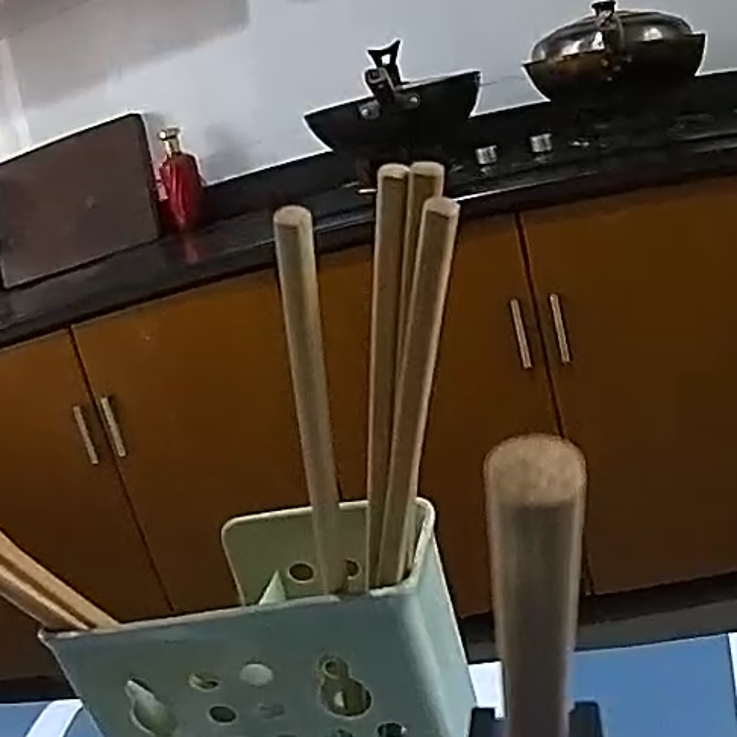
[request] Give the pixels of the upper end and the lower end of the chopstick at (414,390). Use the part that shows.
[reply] (442,195) and (391,586)
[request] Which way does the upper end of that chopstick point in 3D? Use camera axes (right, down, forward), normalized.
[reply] [0.07, -0.79, -0.61]
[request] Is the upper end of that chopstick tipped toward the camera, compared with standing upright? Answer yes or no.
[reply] Yes.
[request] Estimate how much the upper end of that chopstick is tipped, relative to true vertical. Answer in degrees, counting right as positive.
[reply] 18
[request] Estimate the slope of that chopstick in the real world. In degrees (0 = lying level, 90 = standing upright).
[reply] 61 degrees.
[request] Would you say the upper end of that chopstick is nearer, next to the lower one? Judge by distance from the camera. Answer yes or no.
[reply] Yes.
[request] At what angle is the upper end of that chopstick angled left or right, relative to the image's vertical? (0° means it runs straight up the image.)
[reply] Right by 7 degrees.
